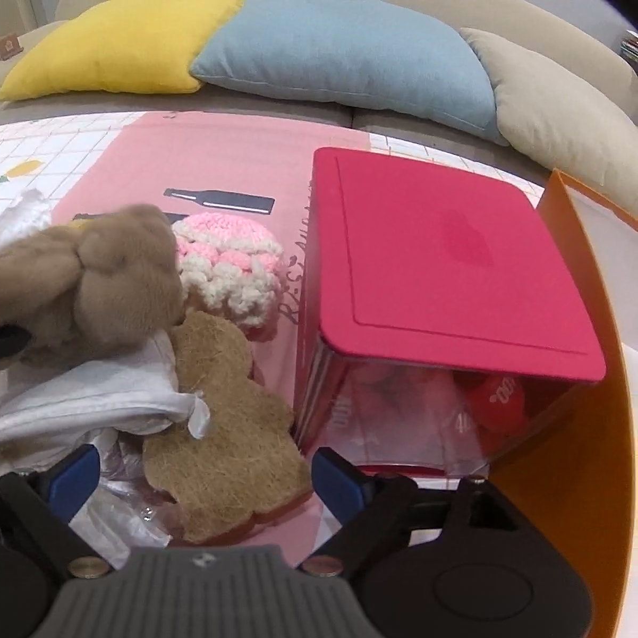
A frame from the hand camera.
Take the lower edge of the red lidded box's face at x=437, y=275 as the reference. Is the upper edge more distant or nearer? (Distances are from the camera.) More distant
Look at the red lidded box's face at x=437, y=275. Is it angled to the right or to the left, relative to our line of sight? To the right
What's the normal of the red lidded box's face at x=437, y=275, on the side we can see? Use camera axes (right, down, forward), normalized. (0.13, -0.59, -0.80)
